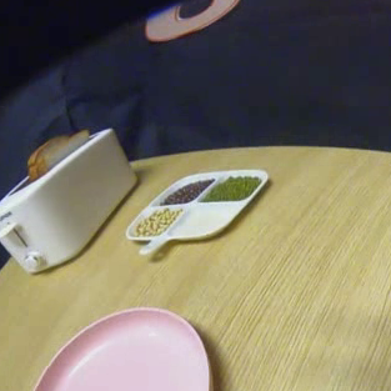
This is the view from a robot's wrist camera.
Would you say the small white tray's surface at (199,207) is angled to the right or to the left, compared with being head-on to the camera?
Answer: to the left
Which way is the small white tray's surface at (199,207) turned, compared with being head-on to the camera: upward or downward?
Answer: upward
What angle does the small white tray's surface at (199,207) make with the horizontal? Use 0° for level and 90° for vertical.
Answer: 2 degrees
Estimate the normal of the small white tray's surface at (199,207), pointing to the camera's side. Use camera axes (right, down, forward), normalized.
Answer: x=-0.33, y=-0.80, z=-0.50
